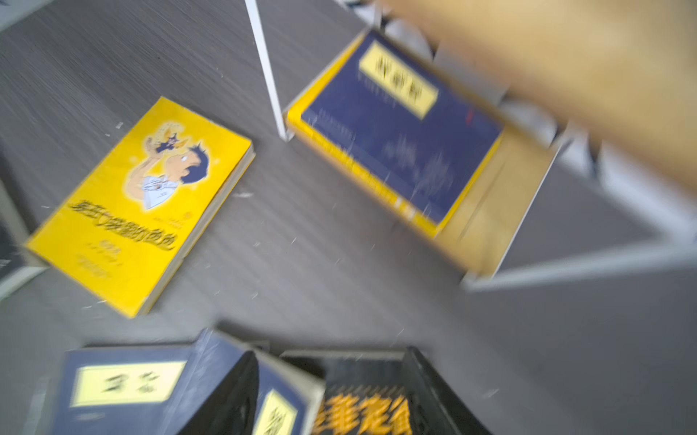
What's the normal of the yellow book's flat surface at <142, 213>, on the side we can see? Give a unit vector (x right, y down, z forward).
[0.06, -0.32, -0.94]
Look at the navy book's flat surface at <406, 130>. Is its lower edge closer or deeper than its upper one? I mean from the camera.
Closer.
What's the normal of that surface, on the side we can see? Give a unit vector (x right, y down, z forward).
[0.05, -0.18, -0.98]
